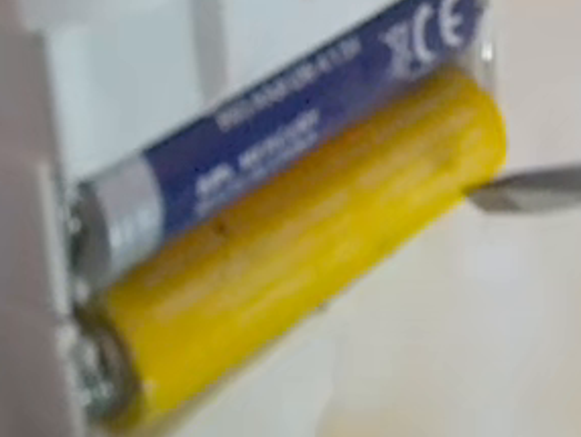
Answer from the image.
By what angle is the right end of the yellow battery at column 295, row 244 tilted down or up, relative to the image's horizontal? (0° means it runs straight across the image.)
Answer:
Up by 36 degrees
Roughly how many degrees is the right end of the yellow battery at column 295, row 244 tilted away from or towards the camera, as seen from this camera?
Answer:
Away by 32 degrees
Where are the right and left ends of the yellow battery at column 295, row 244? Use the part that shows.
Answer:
column 493, row 101 and column 93, row 389
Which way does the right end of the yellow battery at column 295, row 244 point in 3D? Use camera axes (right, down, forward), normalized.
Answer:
(0.71, -0.46, 0.52)
